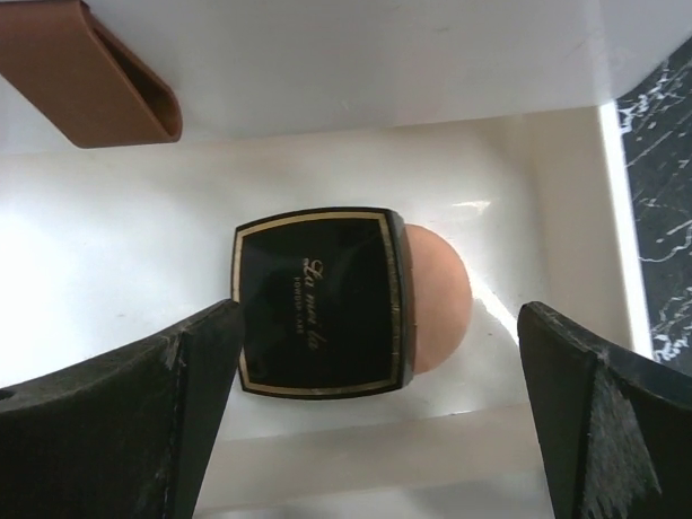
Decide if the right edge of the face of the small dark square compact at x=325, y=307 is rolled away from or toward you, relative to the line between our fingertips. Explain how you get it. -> Normal (right, down, forward): x=-0.24, y=-0.08, z=-0.97
Line between the fingertips: x=0.99, y=-0.01, z=-0.10
Result: Toward
